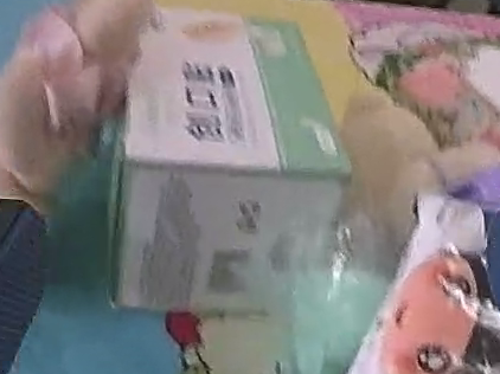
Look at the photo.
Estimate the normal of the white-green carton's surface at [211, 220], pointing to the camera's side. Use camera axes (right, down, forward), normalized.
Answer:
[0.12, 0.65, -0.75]
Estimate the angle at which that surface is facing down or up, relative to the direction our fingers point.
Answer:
12 deg down
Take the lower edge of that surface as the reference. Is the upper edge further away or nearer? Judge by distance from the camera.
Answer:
Nearer
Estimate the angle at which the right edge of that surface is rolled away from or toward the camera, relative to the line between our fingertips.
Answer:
8 deg away from the camera
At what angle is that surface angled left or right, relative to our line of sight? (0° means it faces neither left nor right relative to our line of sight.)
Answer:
6 deg right
